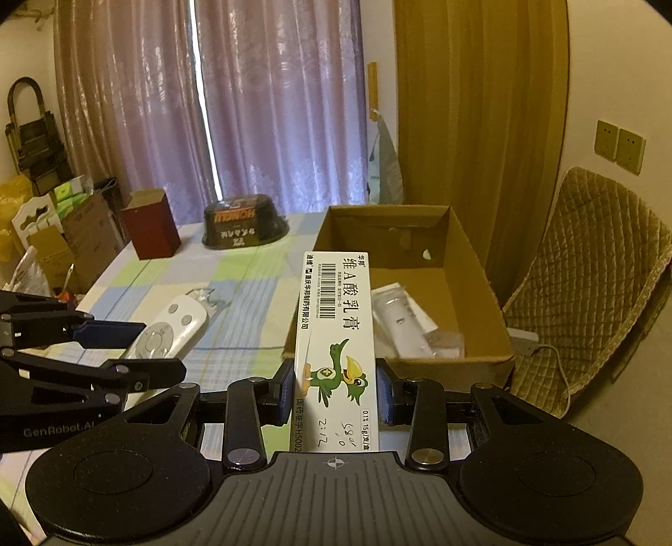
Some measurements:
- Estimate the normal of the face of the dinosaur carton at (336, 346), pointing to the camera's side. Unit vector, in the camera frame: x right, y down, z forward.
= (0.00, -0.63, -0.78)
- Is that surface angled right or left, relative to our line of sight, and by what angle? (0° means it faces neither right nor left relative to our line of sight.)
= 0°.
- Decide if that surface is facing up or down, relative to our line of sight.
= Up.
